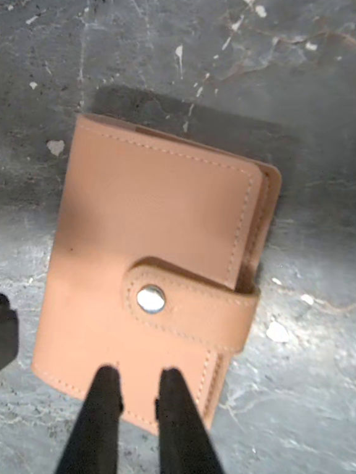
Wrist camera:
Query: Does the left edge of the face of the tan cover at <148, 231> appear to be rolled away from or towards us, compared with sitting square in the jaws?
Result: Away from us.
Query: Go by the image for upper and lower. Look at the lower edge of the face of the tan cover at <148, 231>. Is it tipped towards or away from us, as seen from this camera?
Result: Away from us.
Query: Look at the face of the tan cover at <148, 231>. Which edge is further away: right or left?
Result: The left edge.
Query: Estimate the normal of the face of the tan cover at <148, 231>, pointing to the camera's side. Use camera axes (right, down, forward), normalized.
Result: (-0.26, 0.29, -0.92)
